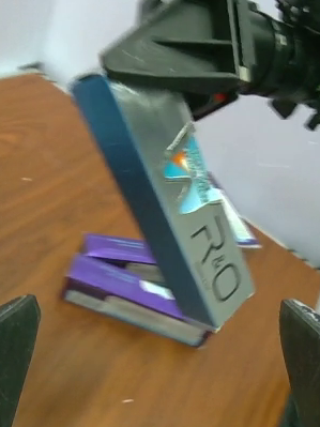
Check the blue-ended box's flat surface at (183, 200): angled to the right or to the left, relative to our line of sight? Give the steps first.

Normal (right, down, forward): x=0.59, y=0.04, z=-0.81
Result: to the right

